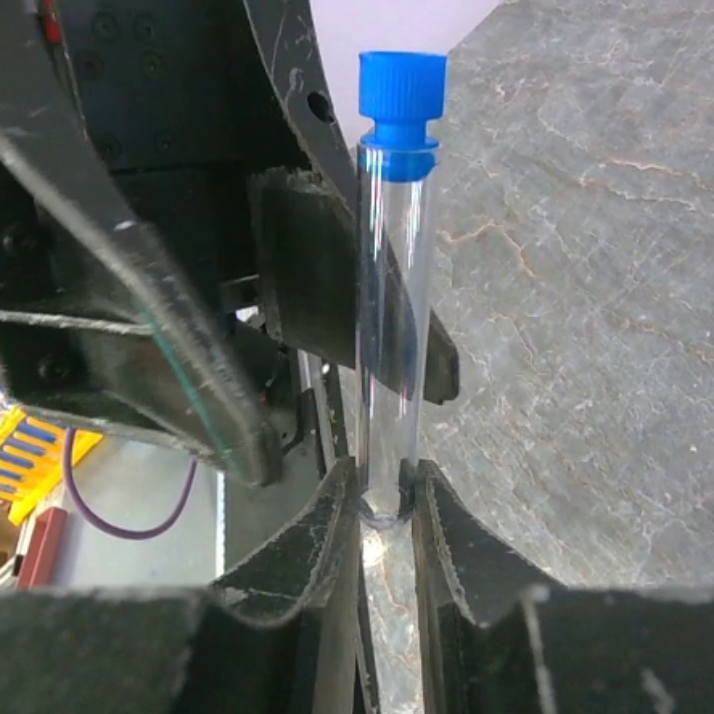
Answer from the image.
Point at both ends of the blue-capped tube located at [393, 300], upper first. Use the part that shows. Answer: [398, 53] and [387, 526]
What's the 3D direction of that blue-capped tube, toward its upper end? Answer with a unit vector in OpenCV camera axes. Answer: (-0.01, -0.87, -0.49)
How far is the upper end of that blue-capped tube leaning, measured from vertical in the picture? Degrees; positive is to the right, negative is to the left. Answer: 1
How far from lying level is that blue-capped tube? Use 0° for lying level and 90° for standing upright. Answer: 42°.
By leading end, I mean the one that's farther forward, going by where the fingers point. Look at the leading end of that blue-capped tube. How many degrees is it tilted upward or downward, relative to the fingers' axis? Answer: 72° up.
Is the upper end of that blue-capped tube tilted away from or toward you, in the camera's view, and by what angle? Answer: 27° toward.
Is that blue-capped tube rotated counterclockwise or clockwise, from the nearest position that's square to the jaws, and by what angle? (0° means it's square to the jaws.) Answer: 2° CW.
